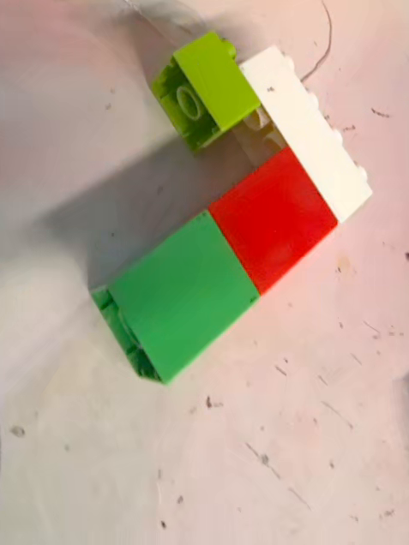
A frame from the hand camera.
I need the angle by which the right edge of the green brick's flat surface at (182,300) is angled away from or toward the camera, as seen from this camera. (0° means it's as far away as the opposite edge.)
Away by 16°.
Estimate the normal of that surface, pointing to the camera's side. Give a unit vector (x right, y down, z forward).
(0.30, -0.07, -0.95)
